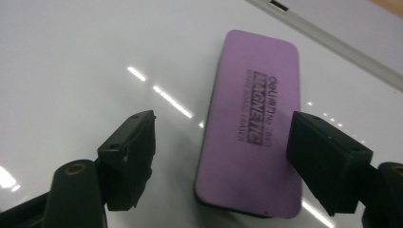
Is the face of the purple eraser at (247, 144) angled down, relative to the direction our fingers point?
no

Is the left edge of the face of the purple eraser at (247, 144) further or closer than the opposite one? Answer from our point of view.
closer

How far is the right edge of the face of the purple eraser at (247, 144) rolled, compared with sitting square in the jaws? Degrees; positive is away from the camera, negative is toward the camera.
4

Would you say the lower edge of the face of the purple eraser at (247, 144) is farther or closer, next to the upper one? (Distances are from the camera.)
closer

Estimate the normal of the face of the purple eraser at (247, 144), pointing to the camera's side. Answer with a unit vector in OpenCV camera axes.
(0.08, -0.39, -0.92)

